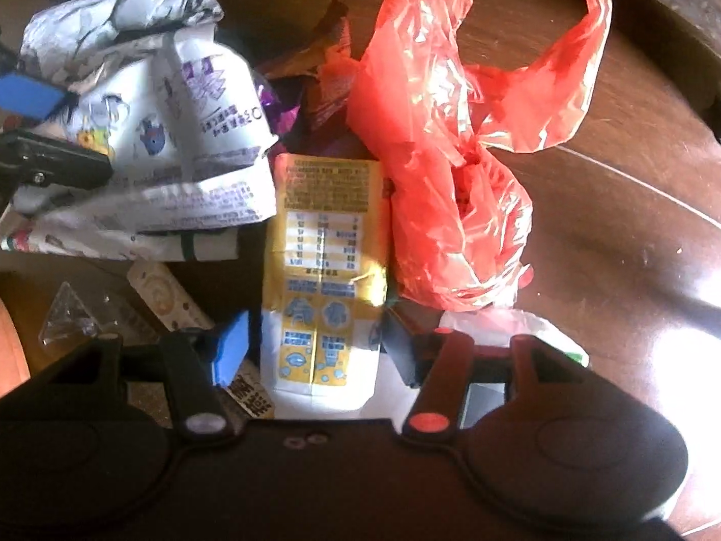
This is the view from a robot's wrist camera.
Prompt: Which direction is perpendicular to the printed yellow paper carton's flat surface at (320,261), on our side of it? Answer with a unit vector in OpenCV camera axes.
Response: x=0.06, y=0.10, z=-0.99

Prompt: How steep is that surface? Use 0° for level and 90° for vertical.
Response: 7°

